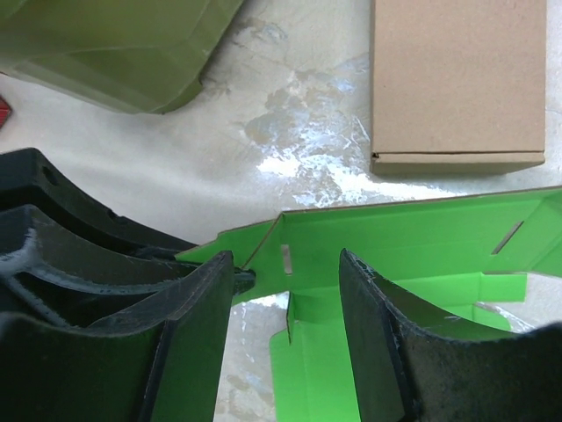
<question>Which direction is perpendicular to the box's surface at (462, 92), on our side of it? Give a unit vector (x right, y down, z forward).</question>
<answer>x=-0.24, y=-0.04, z=-0.97</answer>
